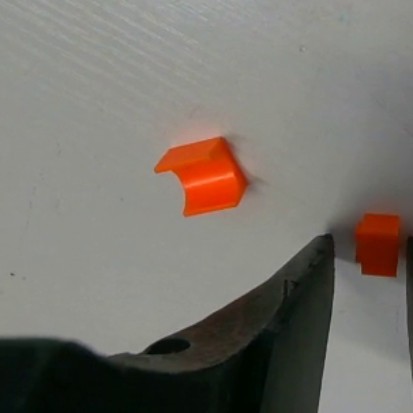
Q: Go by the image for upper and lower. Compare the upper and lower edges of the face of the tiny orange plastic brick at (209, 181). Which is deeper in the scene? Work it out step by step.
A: Normal (right, down, forward): x=-0.33, y=0.40, z=-0.85
Result: lower
